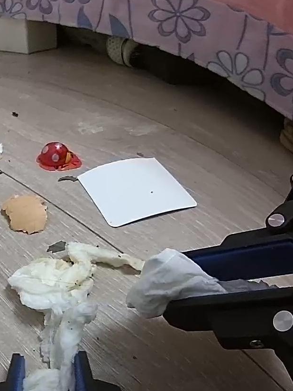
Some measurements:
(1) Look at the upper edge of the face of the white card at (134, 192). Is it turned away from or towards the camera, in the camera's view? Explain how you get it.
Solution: Normal (right, down, forward): x=0.21, y=-0.74, z=-0.63
Result: away
